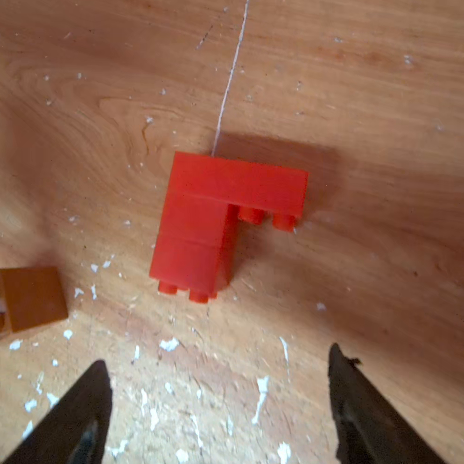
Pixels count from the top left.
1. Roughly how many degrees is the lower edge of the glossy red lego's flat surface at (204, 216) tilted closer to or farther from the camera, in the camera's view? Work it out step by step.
Normal (right, down, forward): (-0.22, -0.07, -0.97)
Result: closer to the camera by 7°
